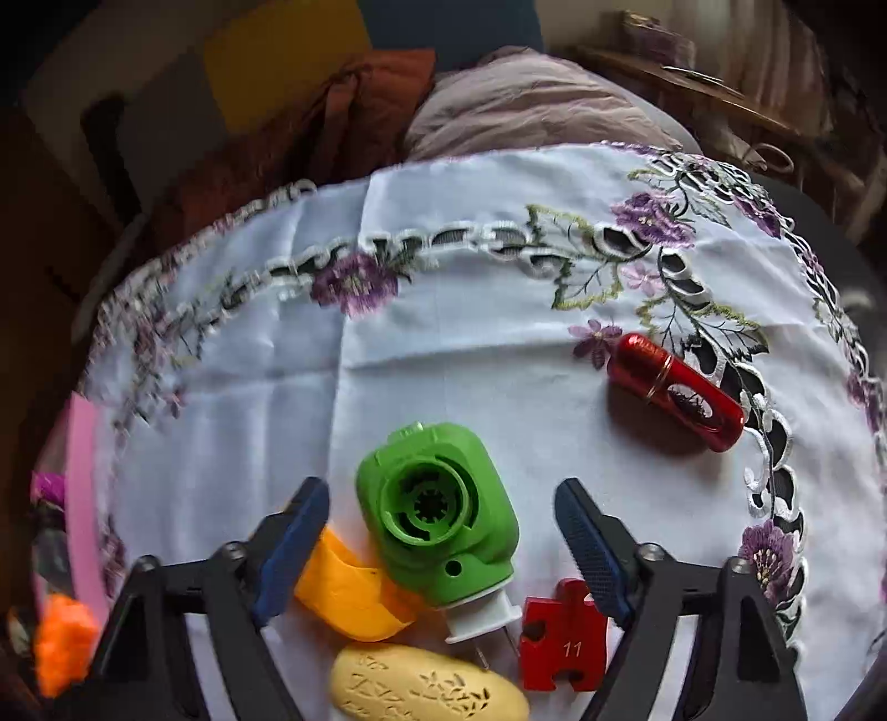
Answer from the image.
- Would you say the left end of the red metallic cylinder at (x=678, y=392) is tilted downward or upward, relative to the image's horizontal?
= upward
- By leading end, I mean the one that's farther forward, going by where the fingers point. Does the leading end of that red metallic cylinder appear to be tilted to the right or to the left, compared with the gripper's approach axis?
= to the left
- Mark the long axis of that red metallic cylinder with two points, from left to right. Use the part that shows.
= (x=614, y=348) and (x=738, y=439)
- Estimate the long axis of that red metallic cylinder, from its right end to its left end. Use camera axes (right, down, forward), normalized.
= (-0.76, -0.51, 0.41)
